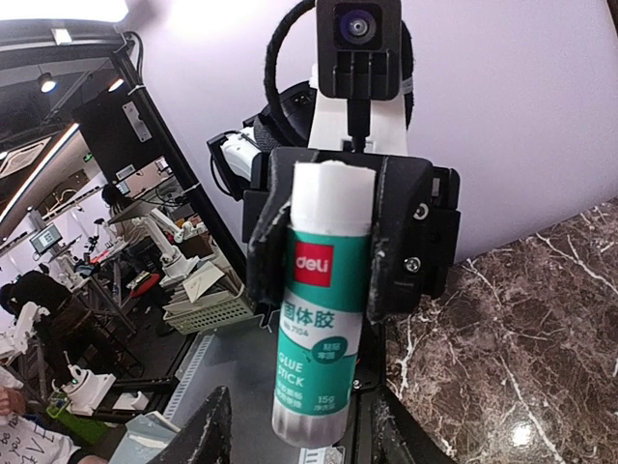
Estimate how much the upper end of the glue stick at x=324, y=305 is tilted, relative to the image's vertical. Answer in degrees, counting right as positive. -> 7
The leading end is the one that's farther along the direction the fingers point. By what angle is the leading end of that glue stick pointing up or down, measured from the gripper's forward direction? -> 71 degrees up
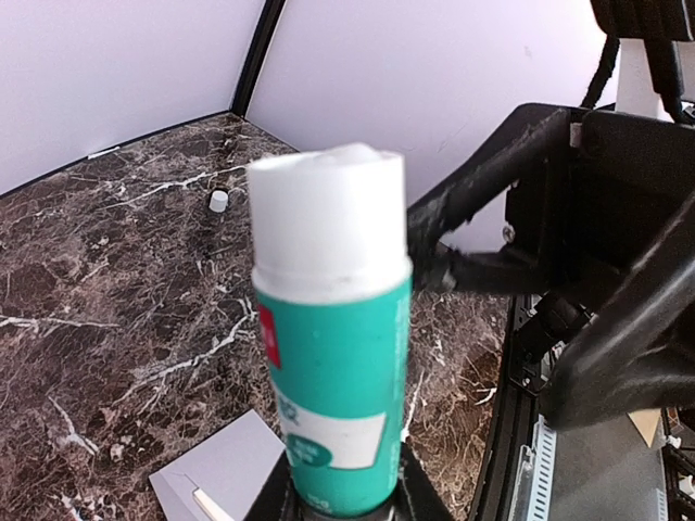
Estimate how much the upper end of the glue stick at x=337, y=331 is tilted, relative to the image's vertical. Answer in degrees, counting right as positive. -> -5
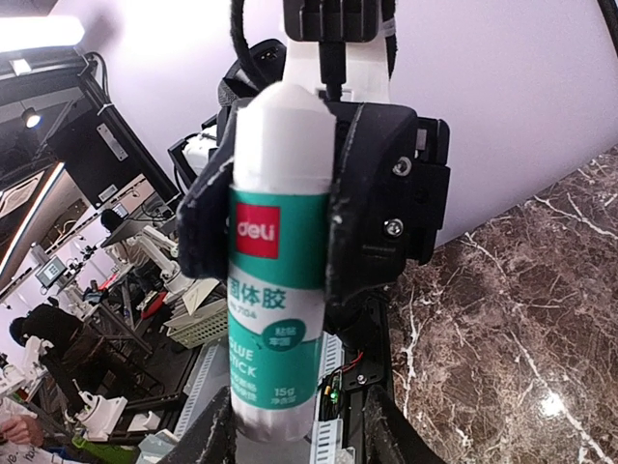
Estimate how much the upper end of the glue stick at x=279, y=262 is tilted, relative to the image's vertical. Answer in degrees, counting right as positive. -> 3
